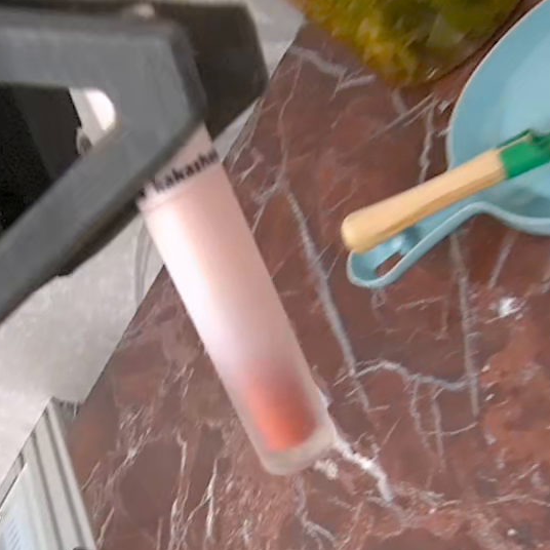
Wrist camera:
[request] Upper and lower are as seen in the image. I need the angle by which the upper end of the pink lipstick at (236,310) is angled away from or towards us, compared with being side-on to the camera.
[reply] towards us by 13°
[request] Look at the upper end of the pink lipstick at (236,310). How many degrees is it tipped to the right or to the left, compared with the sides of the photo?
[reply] to the left by 24°
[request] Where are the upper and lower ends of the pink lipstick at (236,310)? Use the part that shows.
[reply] (163,146) and (306,468)
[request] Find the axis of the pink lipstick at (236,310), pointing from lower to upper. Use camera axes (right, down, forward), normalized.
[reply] [-0.41, -0.89, -0.19]
